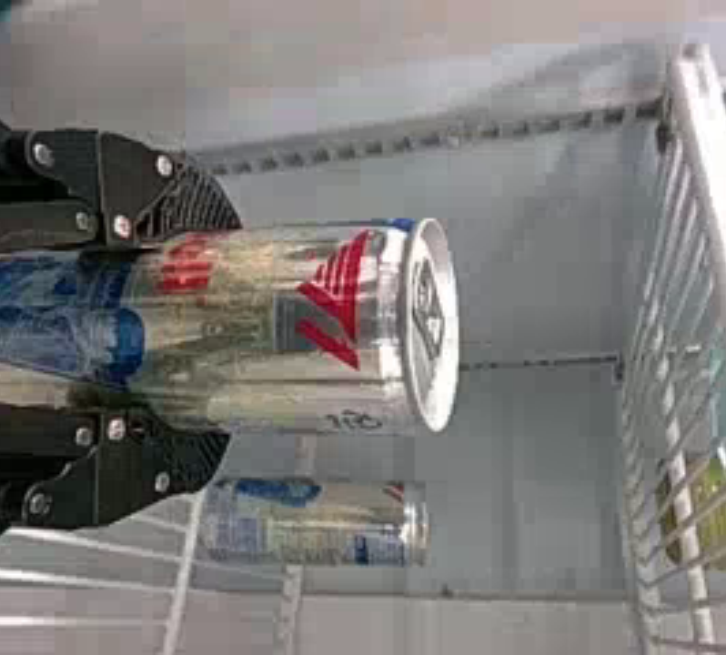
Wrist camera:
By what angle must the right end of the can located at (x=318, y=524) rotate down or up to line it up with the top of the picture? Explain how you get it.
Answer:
Ends: right (x=426, y=526); left (x=203, y=520)
Result: turn it 1° up
